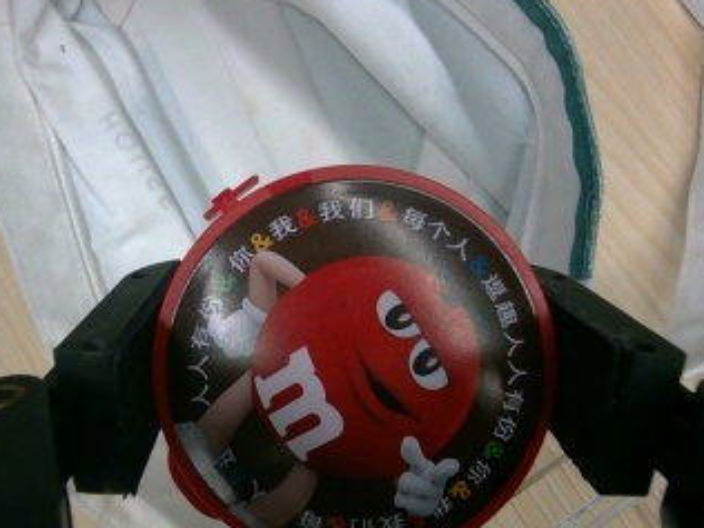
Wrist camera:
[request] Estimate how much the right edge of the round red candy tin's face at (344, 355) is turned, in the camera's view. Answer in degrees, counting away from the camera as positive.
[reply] 4
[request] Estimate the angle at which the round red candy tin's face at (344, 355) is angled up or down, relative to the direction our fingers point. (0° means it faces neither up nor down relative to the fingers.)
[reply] 18 deg up
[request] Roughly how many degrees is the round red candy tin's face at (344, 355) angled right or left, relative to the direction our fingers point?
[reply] 1 deg left
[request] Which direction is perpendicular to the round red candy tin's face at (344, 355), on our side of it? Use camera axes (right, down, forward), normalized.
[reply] x=0.09, y=0.01, z=-1.00
